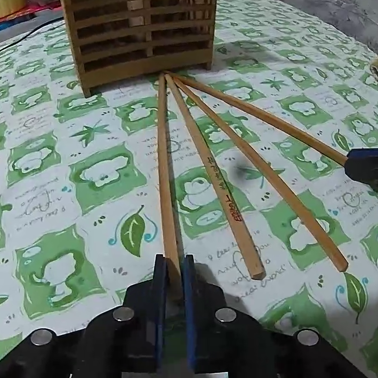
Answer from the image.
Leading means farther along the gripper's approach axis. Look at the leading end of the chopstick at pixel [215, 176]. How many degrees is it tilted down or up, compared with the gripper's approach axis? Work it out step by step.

Ends: upper [166, 75]; lower [260, 279]
Axis, lower to upper (right, down, forward): [-0.27, -0.76, 0.60]
Fingers: [-0.06, -0.23, 0.97]
Result: 37° up.

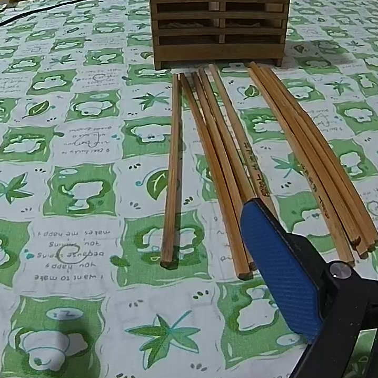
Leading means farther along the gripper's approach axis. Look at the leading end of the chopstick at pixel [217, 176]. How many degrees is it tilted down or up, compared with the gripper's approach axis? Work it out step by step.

Ends: upper [182, 74]; lower [245, 279]
Axis, lower to upper (right, down, forward): [-0.16, -0.74, 0.65]
Fingers: [-0.23, -0.48, 0.85]
Result: 19° up.

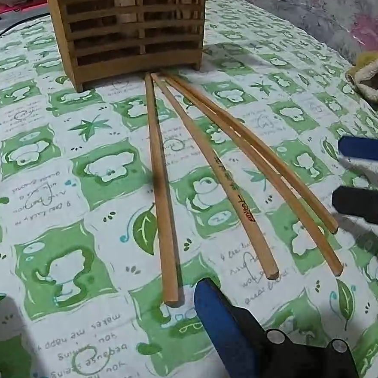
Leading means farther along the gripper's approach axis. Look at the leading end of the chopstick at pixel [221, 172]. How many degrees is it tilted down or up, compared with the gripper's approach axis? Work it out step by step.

Ends: upper [152, 75]; lower [274, 279]
Axis, lower to upper (right, down, forward): [-0.36, -0.74, 0.57]
Fingers: [-0.37, -0.19, 0.91]
Result: 37° up.

